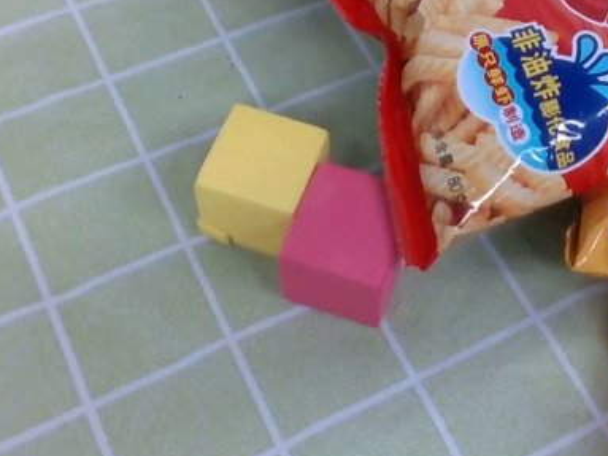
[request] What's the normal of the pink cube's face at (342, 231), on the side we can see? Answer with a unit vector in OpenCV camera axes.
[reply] [-0.07, -0.45, -0.89]
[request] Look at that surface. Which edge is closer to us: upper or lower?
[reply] The lower edge
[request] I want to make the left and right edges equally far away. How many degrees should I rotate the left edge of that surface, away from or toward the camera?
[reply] Turn it toward the camera by 2°
